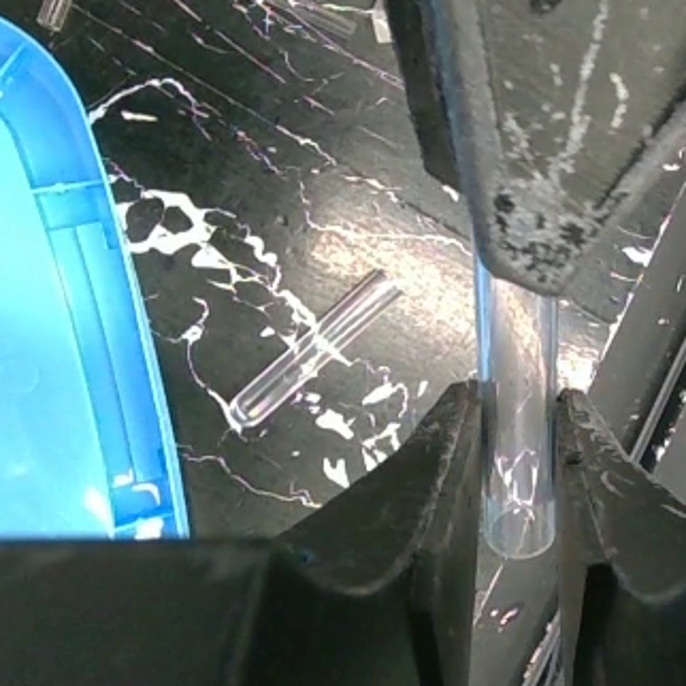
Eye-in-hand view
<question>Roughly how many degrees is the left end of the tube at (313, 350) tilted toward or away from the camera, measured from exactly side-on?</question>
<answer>2 deg toward.</answer>
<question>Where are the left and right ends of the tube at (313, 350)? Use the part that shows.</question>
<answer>(233, 425) and (390, 278)</answer>
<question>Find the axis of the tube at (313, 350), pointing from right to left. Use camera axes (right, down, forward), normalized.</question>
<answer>(-0.72, 0.69, -0.06)</answer>
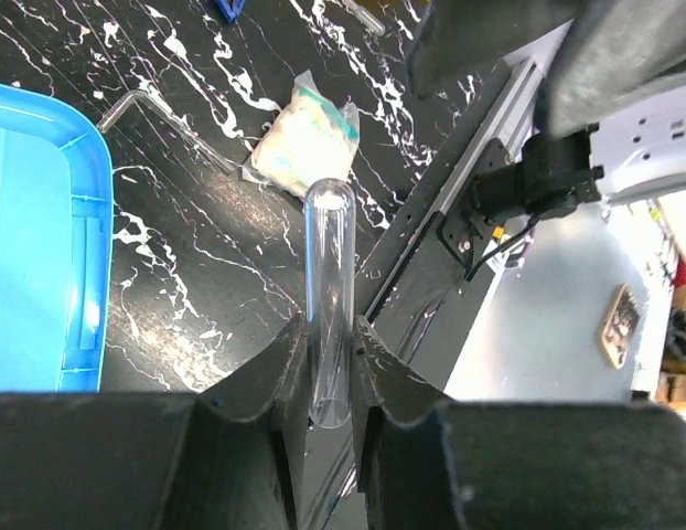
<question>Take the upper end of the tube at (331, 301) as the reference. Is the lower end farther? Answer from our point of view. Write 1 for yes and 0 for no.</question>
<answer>1</answer>
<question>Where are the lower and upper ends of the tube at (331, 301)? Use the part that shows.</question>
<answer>(330, 427) and (331, 179)</answer>
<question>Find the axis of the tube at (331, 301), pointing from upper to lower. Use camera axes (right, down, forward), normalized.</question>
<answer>(-0.01, 0.91, 0.42)</answer>
